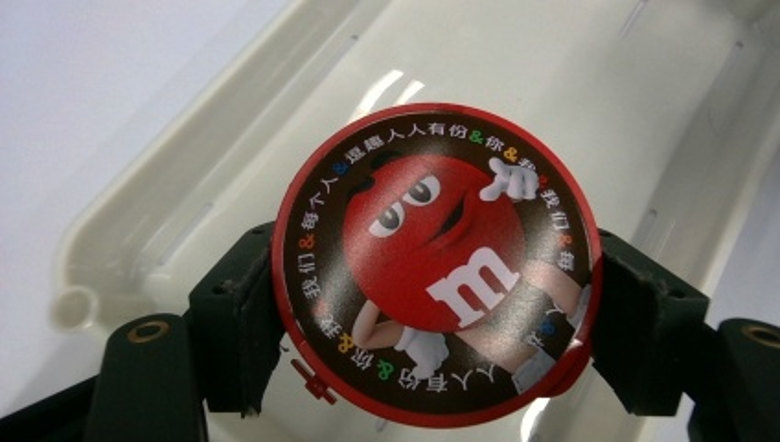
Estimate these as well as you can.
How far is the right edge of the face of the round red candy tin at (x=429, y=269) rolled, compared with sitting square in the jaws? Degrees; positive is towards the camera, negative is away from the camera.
0

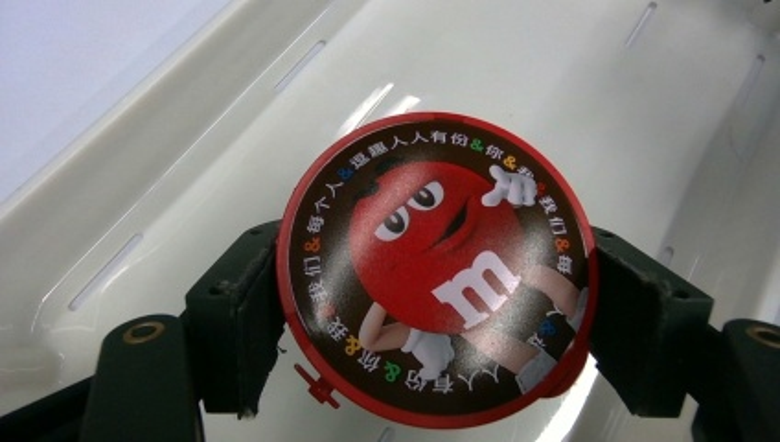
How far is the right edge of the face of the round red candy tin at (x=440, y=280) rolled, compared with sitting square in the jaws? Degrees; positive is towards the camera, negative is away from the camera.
-4

